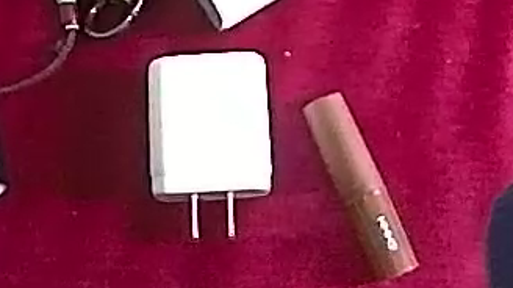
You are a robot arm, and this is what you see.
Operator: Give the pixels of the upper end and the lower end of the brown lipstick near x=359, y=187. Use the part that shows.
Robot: x=318, y=96 and x=399, y=278
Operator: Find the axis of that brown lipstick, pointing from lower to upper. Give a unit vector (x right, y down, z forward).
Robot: (-0.39, -0.90, 0.17)
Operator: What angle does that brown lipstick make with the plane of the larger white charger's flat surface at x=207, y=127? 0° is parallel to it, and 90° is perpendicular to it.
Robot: 2 deg
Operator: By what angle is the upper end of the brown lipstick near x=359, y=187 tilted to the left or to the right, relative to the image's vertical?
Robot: left by 24 deg
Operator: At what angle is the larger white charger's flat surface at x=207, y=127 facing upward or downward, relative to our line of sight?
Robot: up by 11 deg
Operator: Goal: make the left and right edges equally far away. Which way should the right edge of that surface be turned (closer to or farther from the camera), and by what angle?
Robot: turn it closer to the camera by 1 deg
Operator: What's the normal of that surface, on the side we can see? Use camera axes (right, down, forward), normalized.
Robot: (0.07, -0.18, -0.98)
